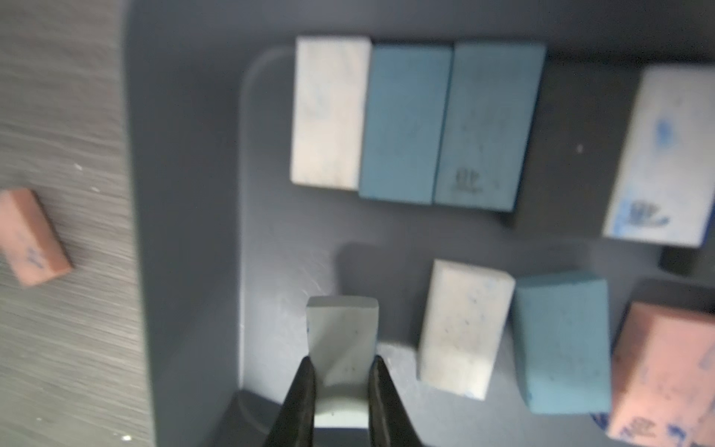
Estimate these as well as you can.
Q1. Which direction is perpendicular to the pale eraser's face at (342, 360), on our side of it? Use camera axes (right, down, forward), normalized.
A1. (0.01, 0.16, -0.99)

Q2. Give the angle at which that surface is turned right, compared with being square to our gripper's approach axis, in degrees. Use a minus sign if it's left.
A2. -1

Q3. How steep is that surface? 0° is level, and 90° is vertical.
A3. 10°

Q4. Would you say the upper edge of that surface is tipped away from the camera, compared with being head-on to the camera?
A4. no

